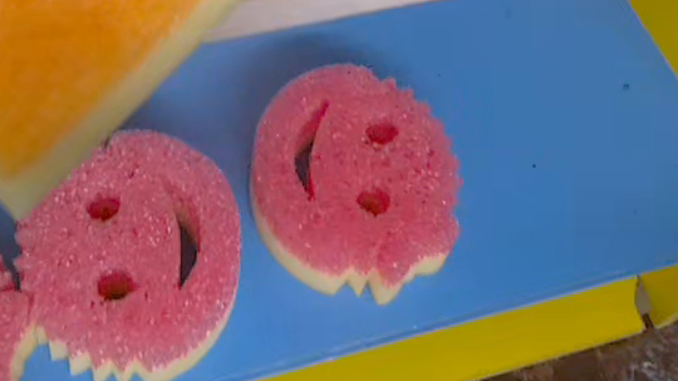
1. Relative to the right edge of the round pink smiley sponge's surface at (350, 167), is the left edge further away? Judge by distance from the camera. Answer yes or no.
no
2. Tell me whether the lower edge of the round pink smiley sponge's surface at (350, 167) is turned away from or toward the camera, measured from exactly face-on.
toward
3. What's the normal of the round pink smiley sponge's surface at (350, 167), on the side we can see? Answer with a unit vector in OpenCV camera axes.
(0.15, -0.43, -0.89)
